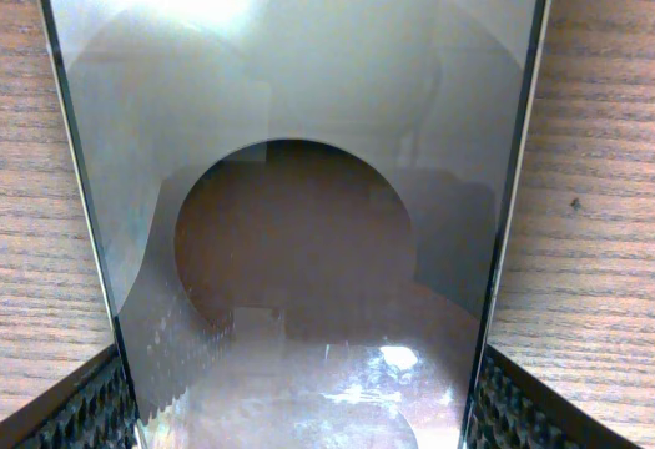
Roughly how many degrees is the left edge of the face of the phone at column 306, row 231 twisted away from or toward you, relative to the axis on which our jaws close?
Away by 1°
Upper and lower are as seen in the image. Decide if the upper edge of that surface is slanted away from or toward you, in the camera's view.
Toward
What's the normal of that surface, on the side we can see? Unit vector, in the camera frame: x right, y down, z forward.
(0.02, 0.38, -0.93)
